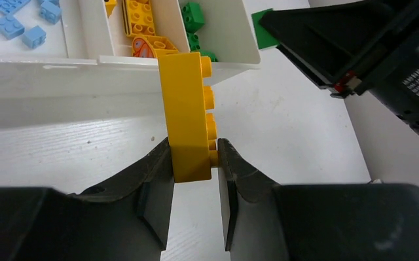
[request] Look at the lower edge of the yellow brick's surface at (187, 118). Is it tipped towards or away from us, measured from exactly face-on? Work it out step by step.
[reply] Normal (right, down, forward): [0.01, 0.32, -0.95]
Result: Away.
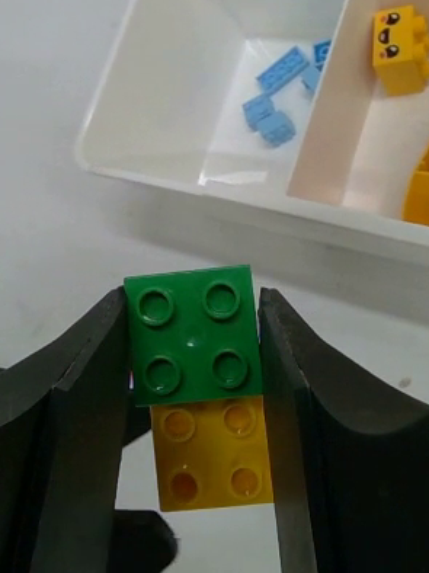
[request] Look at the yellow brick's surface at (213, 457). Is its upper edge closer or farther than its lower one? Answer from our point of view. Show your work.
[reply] Normal (right, down, forward): [-0.02, 0.23, -0.97]
Result: Closer.
